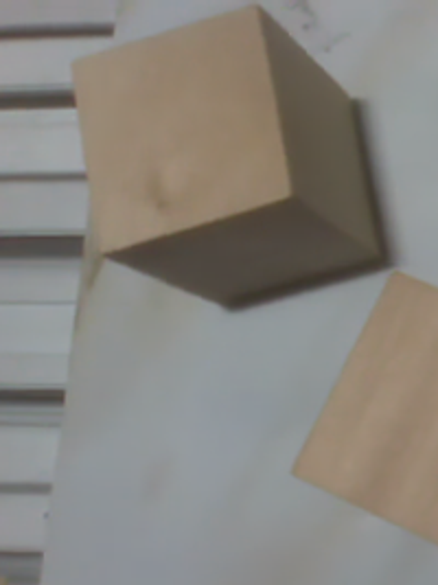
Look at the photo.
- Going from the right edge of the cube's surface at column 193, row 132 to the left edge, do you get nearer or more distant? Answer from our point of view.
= More distant
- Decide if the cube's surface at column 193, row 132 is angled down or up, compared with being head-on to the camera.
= Up
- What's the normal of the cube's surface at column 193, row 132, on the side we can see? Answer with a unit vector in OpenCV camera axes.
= x=-0.51, y=-0.24, z=-0.83
